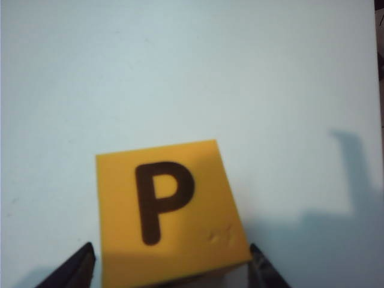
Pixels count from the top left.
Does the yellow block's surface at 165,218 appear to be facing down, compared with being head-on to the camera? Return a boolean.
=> false
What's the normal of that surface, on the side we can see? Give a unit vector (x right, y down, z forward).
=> [0.10, -0.51, -0.85]
